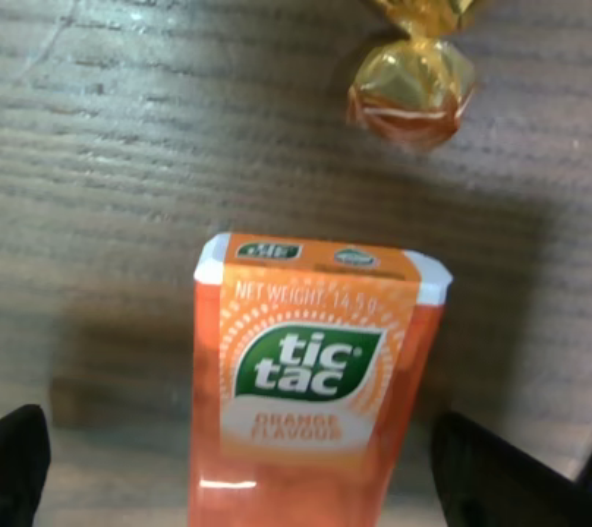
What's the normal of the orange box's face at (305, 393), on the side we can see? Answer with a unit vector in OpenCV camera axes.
x=0.08, y=0.35, z=-0.93
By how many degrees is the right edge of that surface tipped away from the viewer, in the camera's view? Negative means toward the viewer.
6
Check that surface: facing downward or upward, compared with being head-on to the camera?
down
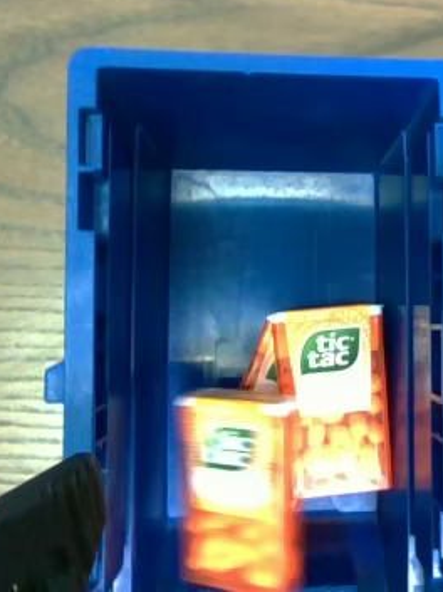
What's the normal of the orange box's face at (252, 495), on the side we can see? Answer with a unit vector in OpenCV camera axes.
x=-0.33, y=-0.02, z=-0.94
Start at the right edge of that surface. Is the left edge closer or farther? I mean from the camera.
farther
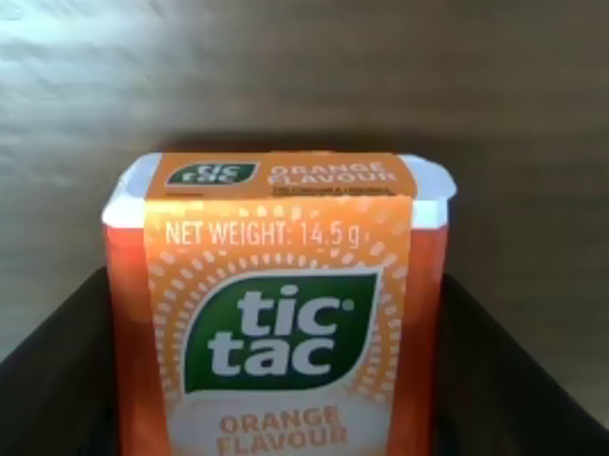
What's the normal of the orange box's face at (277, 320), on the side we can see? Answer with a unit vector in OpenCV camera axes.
x=0.11, y=0.40, z=-0.91
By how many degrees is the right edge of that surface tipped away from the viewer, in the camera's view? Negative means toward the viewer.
5
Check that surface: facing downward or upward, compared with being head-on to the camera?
down
